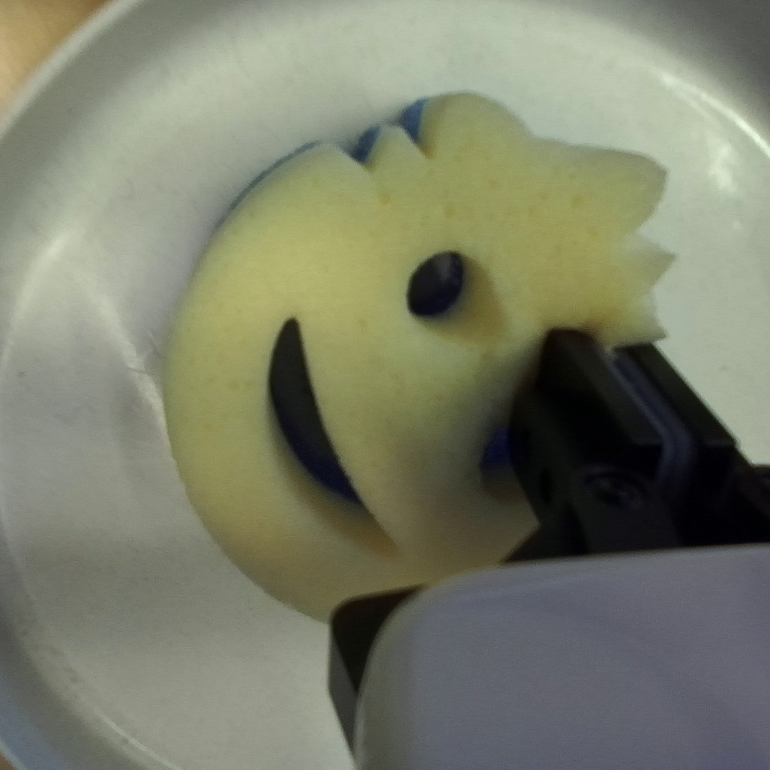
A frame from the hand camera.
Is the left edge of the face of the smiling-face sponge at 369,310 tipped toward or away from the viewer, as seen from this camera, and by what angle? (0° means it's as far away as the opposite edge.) 2 degrees toward the viewer.
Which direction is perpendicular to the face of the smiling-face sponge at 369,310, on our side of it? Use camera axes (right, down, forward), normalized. [0.06, 0.21, -0.98]
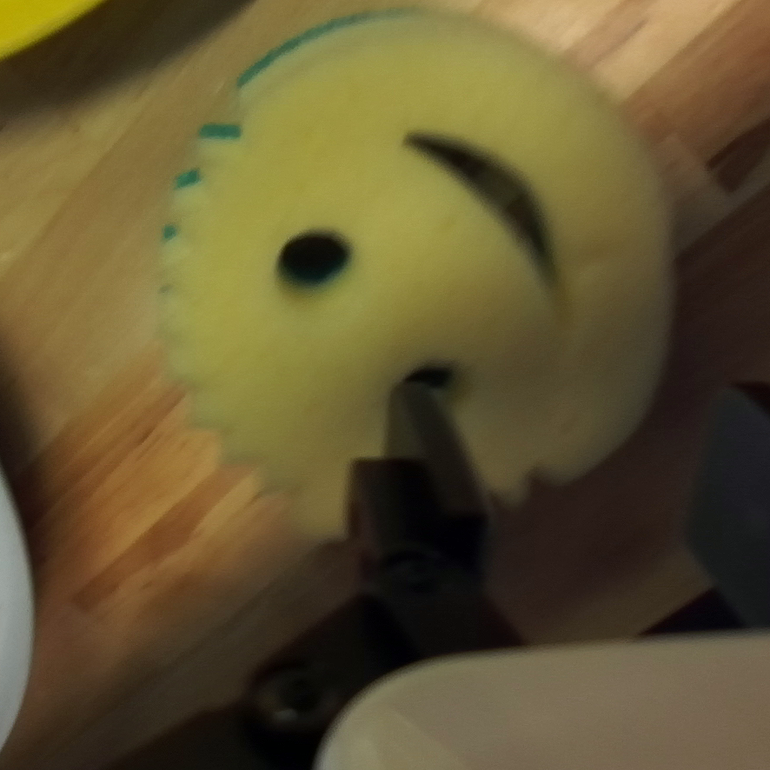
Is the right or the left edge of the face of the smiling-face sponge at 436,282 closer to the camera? The left edge.
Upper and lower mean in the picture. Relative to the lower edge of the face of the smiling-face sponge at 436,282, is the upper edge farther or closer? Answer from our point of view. Closer.
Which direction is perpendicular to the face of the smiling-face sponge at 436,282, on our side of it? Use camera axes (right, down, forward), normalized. [0.10, 0.41, -0.91]
